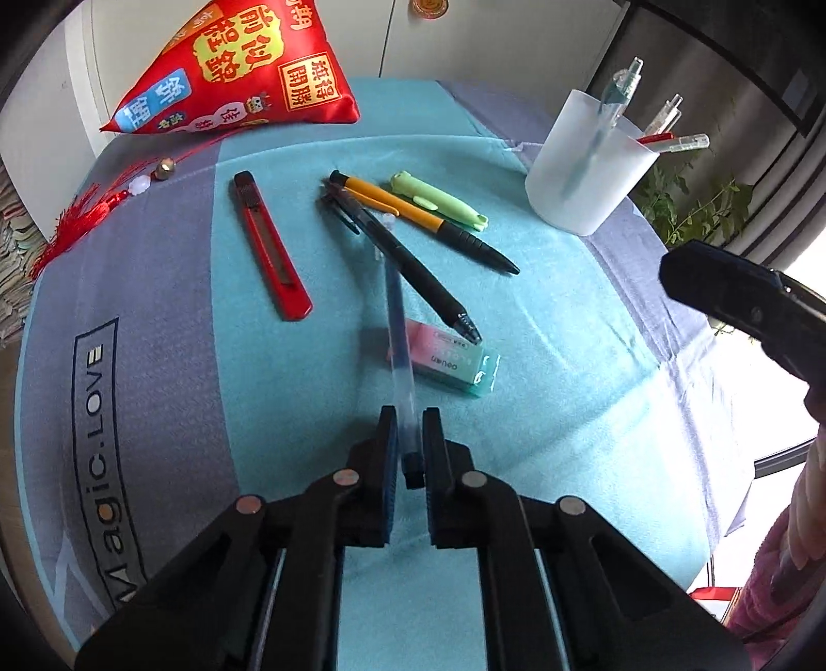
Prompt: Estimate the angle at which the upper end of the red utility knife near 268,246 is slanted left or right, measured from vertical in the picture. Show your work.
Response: Ends: upper 239,172; lower 301,320
Result: 23 degrees left

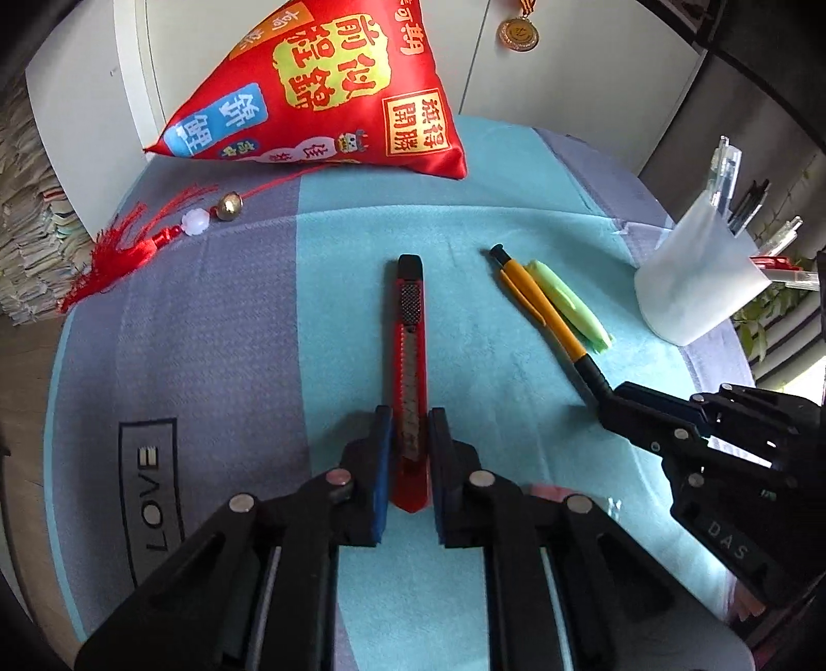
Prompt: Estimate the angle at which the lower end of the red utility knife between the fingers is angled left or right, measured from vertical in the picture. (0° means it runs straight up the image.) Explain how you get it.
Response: Ends: lower 410,512; upper 410,254
Result: 0 degrees

